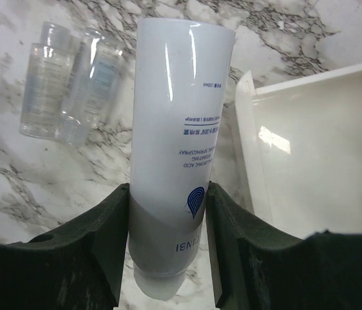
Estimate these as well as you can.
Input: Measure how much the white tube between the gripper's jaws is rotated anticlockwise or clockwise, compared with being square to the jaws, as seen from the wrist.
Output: Clockwise by 9°
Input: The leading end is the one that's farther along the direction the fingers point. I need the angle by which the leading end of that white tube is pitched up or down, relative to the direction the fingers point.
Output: Up by 62°
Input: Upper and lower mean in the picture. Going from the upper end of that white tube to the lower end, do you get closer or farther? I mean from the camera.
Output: Farther
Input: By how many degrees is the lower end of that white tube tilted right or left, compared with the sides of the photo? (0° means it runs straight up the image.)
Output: Left by 6°
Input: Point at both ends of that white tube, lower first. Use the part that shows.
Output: (156,298) and (187,20)
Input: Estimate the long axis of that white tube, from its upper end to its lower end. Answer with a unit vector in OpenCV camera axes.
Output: x=-0.12, y=0.93, z=0.36
